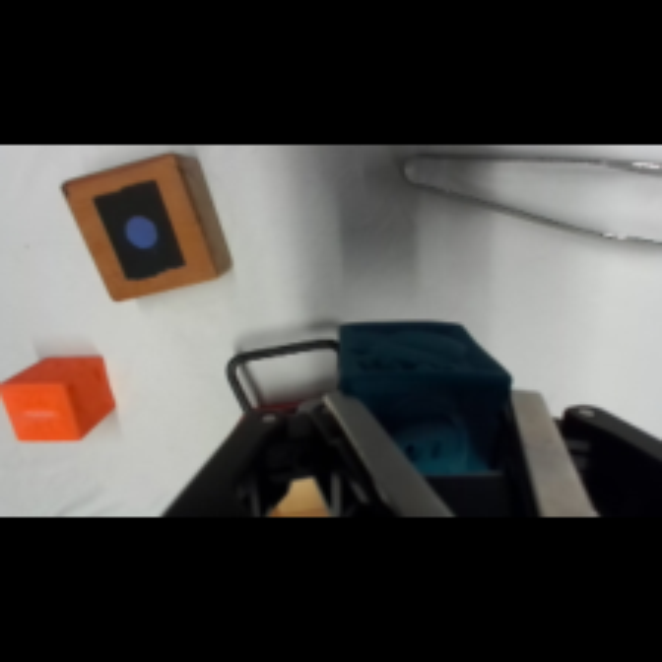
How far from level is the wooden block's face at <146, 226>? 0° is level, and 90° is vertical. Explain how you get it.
Normal (right, down, forward): (-0.03, 0.34, -0.94)
Up: (-0.04, 0.32, -0.95)
Result: 1°.

